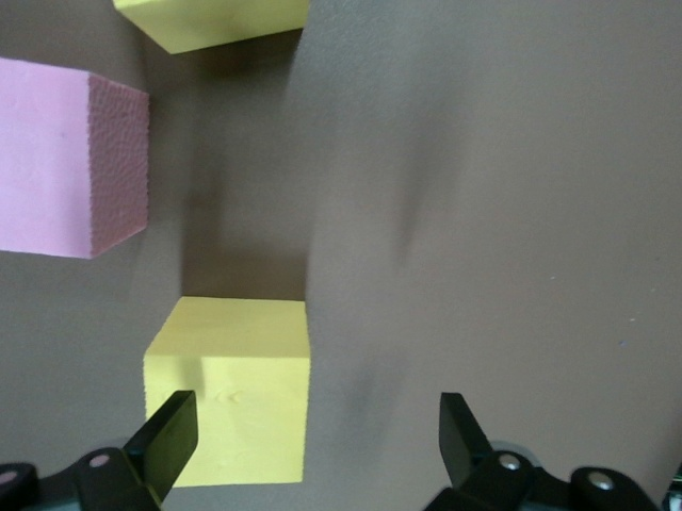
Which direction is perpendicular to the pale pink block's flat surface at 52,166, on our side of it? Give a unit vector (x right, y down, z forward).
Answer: [0.14, 0.25, -0.96]
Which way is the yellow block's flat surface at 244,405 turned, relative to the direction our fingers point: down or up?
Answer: down
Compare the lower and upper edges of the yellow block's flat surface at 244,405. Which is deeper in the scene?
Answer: lower
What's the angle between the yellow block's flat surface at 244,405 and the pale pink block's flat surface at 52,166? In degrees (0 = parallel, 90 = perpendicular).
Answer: 1 degree
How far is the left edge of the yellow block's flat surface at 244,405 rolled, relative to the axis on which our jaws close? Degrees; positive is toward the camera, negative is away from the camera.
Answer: 8
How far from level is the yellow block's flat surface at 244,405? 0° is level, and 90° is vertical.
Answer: 1 degree
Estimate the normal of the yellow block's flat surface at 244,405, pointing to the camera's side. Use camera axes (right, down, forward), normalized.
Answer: [0.14, 0.24, -0.96]
